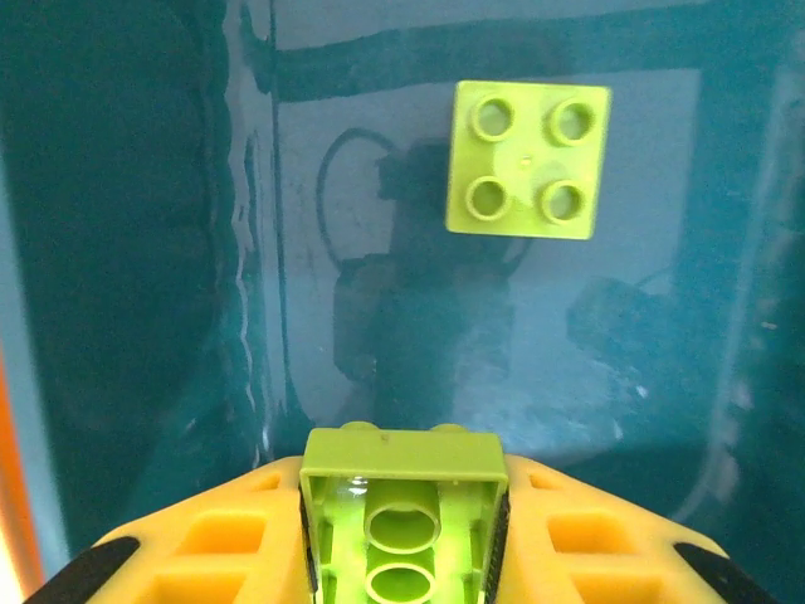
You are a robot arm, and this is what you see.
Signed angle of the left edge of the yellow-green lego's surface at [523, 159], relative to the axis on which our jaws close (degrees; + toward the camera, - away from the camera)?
-2
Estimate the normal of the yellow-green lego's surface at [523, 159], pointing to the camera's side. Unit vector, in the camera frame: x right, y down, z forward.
(-0.04, 0.28, -0.96)
